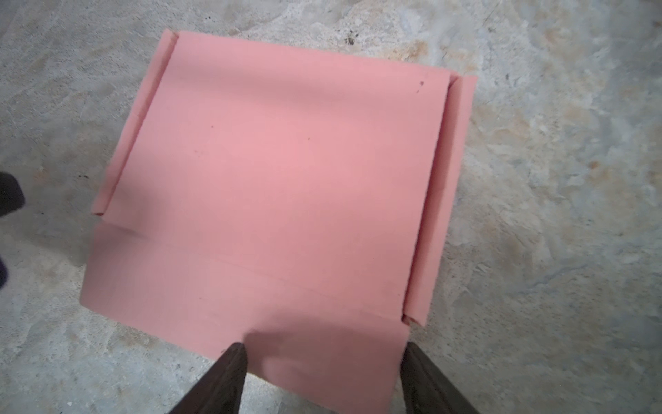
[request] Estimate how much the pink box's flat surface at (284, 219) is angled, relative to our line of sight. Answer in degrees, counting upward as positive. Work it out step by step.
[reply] Normal (right, down, forward): (-0.08, -0.25, -0.96)
Result: 12
